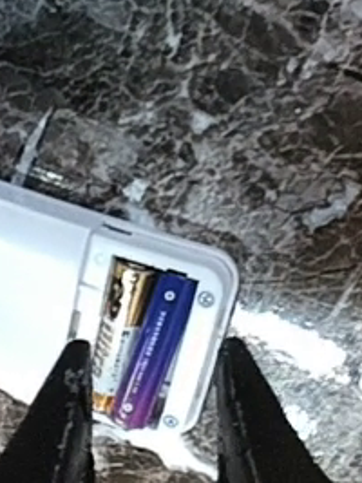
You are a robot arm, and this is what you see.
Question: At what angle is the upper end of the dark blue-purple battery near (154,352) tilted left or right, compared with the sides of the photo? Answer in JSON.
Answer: {"direction": "right", "degrees": 21}

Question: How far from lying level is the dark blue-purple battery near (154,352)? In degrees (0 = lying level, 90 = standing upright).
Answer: 3°

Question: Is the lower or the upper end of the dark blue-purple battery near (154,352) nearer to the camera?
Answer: upper

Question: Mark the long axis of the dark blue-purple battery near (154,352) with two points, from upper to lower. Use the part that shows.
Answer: (183,277) and (125,427)

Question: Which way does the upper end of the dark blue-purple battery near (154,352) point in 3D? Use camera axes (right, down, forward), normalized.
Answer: (0.31, -0.90, -0.31)

